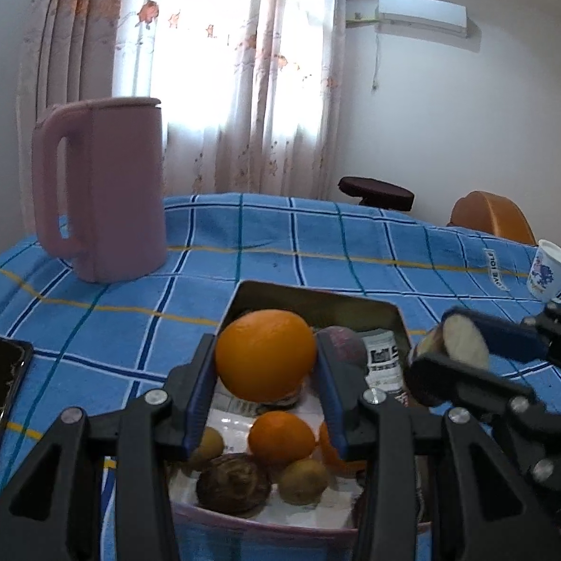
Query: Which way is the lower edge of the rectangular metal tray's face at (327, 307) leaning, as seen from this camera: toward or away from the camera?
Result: Away from the camera.
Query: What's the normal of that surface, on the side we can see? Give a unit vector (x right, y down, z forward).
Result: (-0.15, 0.51, -0.85)
